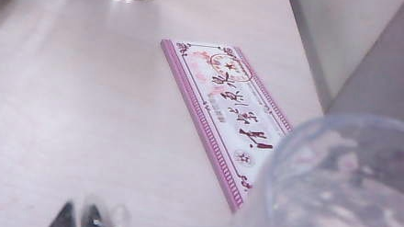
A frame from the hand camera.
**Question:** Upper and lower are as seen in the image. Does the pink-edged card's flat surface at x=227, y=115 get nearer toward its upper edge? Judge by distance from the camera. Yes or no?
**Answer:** No

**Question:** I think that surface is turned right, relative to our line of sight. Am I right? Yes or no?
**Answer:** Yes

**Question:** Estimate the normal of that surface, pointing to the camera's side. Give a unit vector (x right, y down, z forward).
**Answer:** x=0.35, y=-0.71, z=-0.62

